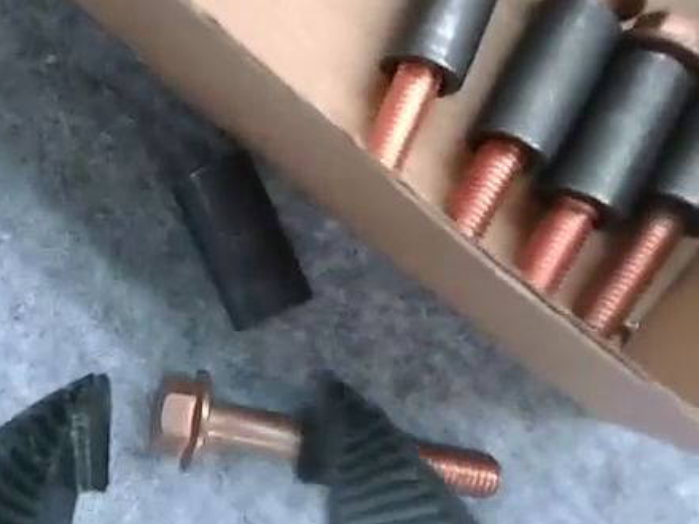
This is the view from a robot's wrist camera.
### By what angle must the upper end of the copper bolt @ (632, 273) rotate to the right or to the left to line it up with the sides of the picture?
Turn it to the left by 36°

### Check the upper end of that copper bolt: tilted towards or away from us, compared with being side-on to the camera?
Away from us

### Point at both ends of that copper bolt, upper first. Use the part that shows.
(675, 214) and (590, 330)

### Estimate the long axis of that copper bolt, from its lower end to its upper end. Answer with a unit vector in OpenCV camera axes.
x=0.58, y=-0.81, z=0.12

